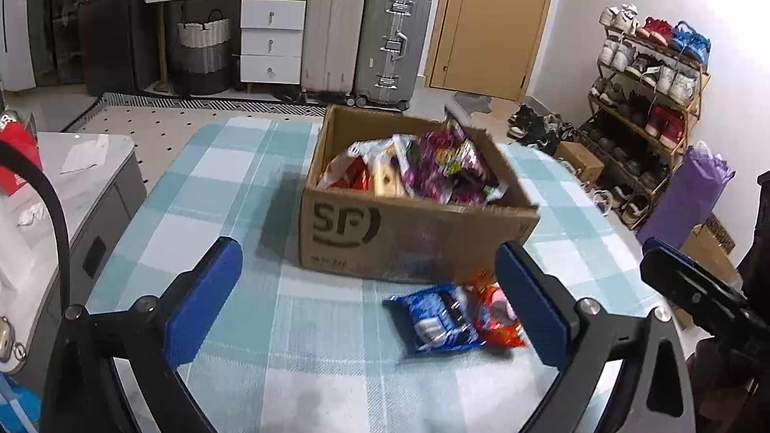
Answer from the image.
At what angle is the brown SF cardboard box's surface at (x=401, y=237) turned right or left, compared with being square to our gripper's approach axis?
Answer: left by 3 deg
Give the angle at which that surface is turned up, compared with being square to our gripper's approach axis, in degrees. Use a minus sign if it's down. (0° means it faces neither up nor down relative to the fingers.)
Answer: -14
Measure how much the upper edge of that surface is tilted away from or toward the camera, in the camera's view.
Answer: toward by 45 deg
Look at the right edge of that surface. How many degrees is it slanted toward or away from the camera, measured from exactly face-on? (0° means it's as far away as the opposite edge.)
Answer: away by 3 deg
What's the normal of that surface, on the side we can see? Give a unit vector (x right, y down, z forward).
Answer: x=0.00, y=0.65, z=-0.76
